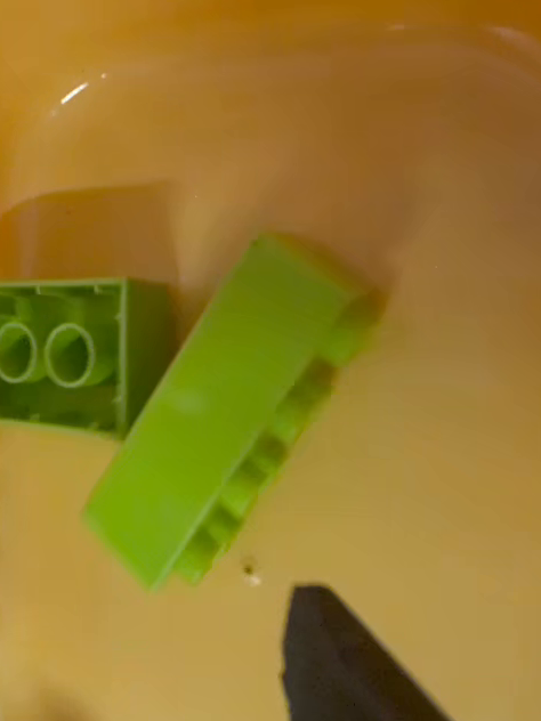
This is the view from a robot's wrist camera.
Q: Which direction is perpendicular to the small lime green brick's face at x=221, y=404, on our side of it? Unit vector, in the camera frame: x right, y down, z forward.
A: (-0.29, 0.04, -0.96)
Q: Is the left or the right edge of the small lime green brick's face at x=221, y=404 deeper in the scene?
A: The left edge.
